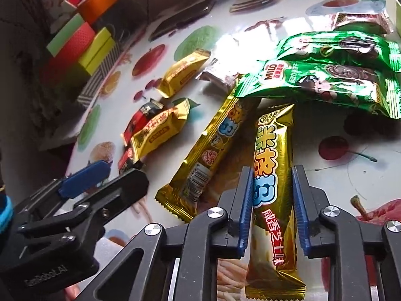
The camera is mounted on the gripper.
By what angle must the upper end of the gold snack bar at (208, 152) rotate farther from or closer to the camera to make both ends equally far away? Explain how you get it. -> Ends: upper (246, 90); lower (173, 214)
Axis, lower to upper (right, down, forward): (0.52, -0.85, -0.02)
Result: 0°
